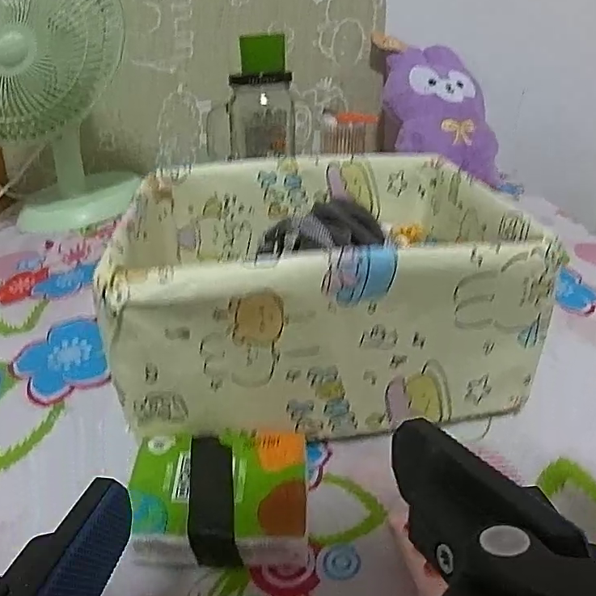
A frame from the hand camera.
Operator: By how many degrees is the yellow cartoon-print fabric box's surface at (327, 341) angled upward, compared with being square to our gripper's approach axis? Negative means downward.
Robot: -21
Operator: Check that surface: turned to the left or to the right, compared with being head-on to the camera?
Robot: to the right
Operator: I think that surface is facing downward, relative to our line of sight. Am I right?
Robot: yes
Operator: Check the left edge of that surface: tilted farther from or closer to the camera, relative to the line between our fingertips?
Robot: closer to the camera
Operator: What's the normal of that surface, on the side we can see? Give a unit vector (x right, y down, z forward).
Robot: (0.17, 0.50, -0.85)
